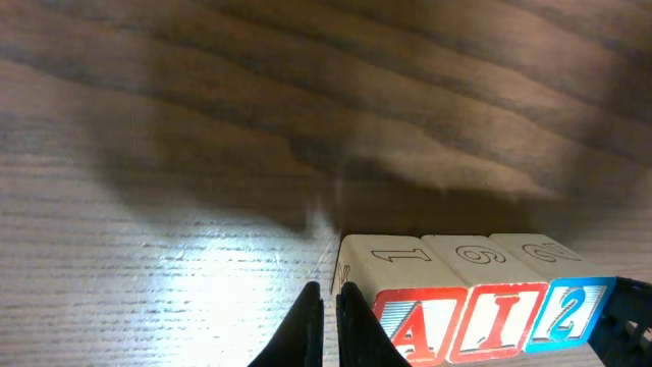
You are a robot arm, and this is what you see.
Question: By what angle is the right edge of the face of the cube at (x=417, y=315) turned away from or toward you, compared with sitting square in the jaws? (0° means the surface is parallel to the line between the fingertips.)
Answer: 13 deg away from me

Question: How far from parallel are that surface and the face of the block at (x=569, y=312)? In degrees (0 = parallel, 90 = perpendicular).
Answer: 2 deg

